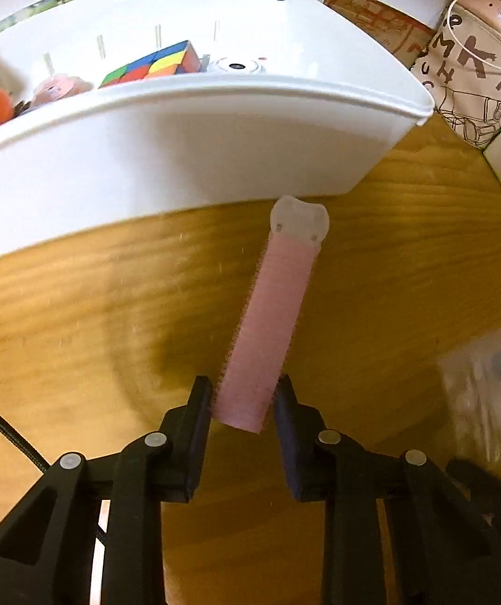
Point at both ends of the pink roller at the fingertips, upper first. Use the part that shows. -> [305, 199] and [233, 427]
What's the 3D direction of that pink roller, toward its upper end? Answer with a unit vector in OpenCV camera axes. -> (0.31, -0.91, 0.28)
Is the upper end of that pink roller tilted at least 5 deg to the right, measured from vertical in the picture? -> Yes
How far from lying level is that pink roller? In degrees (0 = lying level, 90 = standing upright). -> 2 deg
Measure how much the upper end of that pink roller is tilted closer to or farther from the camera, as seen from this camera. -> 19 deg farther
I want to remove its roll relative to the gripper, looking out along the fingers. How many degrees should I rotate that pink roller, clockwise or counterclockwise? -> Turn it 21 deg CCW
